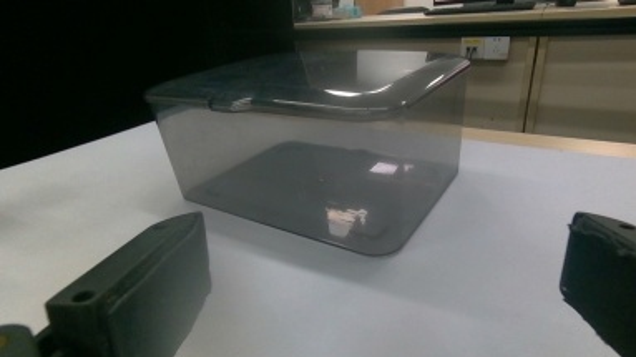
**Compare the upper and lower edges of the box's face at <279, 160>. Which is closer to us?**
The upper edge

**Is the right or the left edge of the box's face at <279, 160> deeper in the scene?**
The left edge

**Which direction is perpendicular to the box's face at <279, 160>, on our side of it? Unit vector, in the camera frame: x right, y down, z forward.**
[-0.57, 0.42, -0.70]

